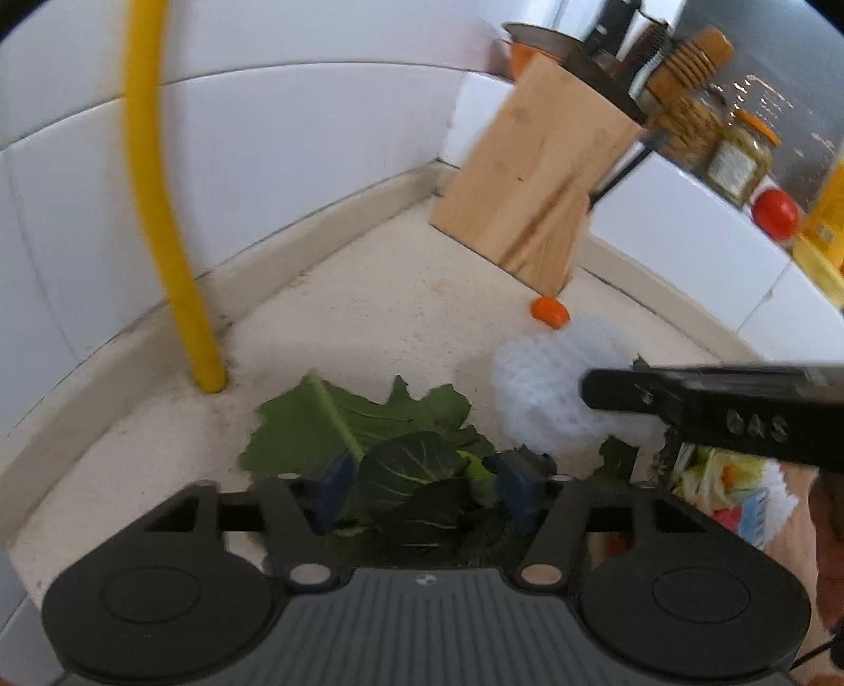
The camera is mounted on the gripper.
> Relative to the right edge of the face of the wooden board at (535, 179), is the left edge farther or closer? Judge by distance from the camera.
farther
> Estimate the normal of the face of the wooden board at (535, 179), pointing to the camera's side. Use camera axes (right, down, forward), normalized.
[-0.58, 0.47, -0.66]
